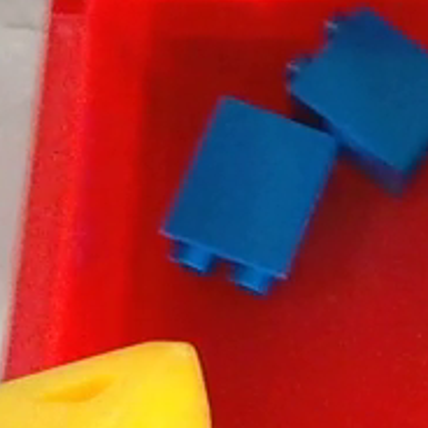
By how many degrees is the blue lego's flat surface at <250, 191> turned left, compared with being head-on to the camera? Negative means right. 5
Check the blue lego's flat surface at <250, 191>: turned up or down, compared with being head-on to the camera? Up
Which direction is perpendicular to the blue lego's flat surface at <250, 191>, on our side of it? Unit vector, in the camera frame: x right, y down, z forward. x=-0.13, y=-0.17, z=-0.98
